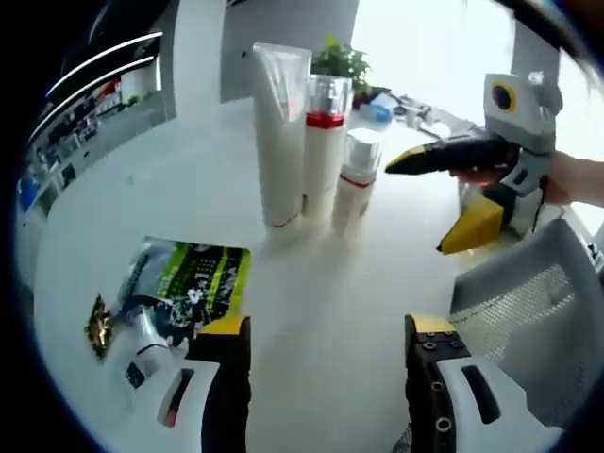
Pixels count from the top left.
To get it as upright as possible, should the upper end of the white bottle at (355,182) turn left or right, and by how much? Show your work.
Ends: upper (368,129); lower (341,235)
Axis, lower to upper (right, down, forward): (0.07, -0.77, -0.64)
Up: (0.04, -0.71, -0.70)
Result: 0°
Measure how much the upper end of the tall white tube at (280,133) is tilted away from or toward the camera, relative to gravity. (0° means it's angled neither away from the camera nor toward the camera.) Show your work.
Ends: upper (284,42); lower (282,227)
Axis, lower to upper (right, down, forward): (0.02, -0.74, -0.67)
Up: (0.04, -0.71, -0.70)
Result: Away by 3°
